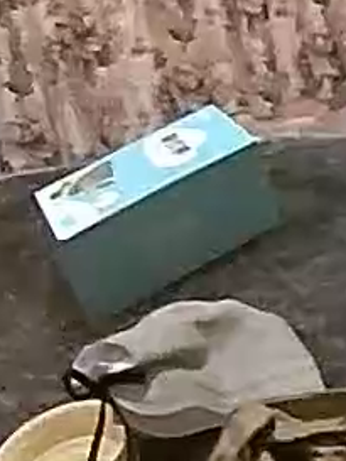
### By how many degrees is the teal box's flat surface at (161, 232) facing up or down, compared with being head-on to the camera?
17 degrees down

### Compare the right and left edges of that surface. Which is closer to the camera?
the left edge

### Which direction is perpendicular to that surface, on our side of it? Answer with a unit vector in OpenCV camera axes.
[0.28, 0.27, -0.92]

